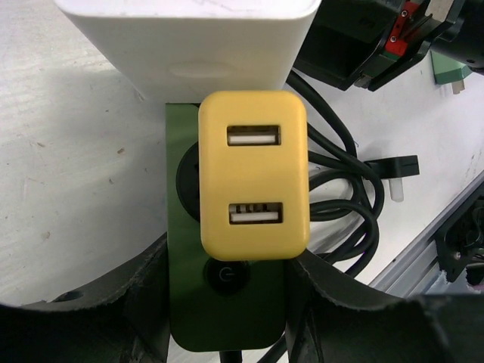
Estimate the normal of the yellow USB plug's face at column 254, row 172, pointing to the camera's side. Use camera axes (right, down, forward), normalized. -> [0.02, -0.01, -1.00]
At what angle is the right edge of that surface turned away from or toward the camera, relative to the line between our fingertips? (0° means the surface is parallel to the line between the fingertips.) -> 1 degree away from the camera
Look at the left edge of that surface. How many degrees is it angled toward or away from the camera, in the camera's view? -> 4 degrees toward the camera
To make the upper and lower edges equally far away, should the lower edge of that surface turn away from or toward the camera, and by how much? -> turn it 3 degrees away from the camera
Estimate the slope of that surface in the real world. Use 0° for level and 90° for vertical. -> 32 degrees
